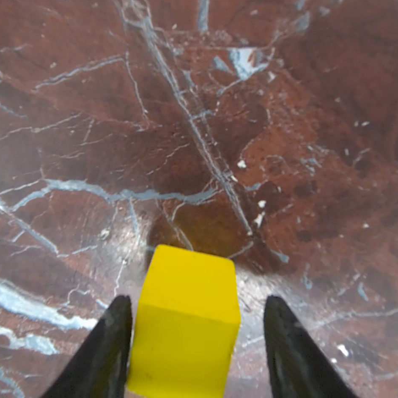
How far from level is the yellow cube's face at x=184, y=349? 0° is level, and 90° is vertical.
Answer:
3 degrees
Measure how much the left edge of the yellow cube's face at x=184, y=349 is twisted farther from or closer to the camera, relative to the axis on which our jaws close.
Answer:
5 degrees farther from the camera
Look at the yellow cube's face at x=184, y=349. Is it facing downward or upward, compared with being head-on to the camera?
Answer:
downward
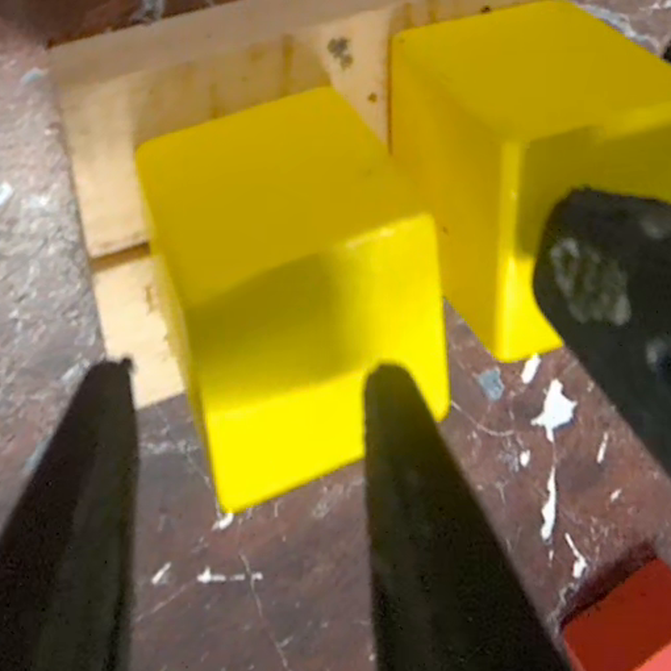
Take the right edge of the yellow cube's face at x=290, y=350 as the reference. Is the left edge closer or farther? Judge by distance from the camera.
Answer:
closer
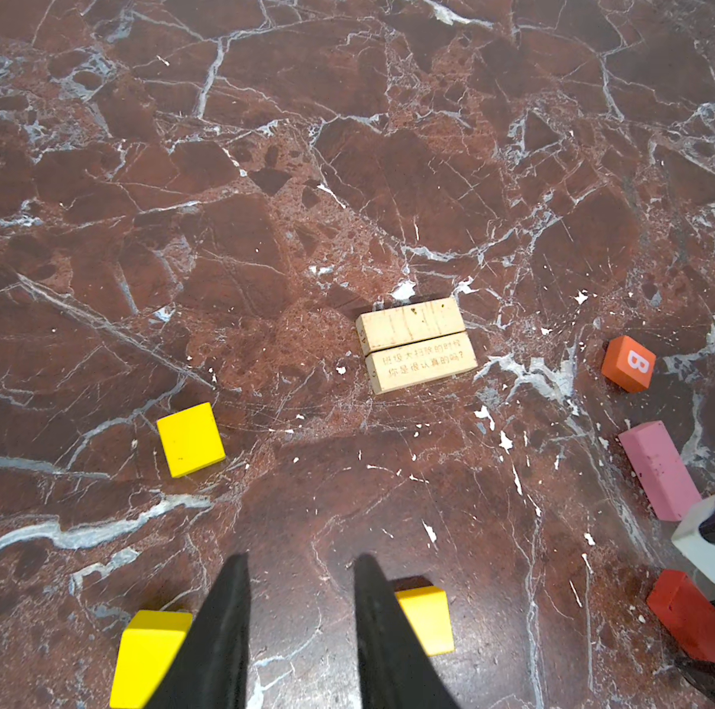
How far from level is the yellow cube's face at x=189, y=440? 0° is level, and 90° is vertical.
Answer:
1 degree
